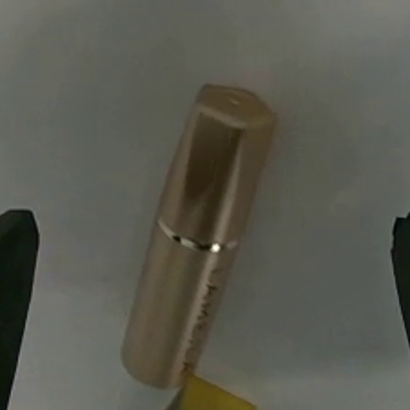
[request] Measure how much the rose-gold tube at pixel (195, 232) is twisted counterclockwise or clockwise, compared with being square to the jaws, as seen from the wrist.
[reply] 16° clockwise.
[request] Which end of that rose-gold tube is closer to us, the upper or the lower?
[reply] The upper end.
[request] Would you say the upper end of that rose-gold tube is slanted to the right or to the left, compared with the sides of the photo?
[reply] To the right.
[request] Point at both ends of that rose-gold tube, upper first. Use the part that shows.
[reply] (238, 88) and (150, 384)
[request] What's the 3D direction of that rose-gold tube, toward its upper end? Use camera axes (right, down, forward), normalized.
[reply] (0.24, -0.81, -0.53)
